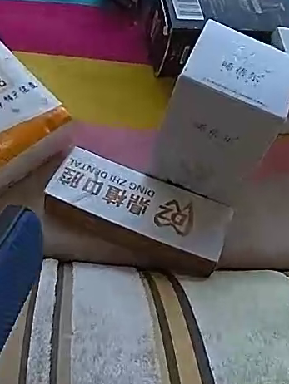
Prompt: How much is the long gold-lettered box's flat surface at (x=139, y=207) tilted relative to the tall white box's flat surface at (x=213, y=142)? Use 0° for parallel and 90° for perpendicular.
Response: 90°

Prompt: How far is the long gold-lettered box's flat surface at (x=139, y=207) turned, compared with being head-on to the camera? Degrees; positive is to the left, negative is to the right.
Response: -9

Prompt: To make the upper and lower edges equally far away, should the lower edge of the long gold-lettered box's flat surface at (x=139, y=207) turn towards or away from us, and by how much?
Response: turn it 28° away from us

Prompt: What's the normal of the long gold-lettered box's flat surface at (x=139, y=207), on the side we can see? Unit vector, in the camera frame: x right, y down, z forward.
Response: [0.14, -0.50, -0.86]

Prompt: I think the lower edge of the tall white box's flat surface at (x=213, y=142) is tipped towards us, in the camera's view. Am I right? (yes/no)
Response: no

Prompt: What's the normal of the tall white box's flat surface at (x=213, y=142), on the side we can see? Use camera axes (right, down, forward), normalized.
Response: [-0.37, 0.77, -0.51]

